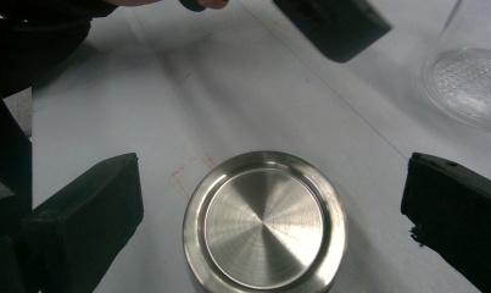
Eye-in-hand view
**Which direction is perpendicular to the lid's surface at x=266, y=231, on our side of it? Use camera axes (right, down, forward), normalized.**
(-0.16, -0.53, -0.84)

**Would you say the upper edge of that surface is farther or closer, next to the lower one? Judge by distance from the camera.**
farther

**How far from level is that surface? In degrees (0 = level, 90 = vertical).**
2 deg

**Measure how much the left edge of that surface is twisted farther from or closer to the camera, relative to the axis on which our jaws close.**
9 deg farther

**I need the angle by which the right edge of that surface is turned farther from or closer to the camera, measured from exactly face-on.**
5 deg closer

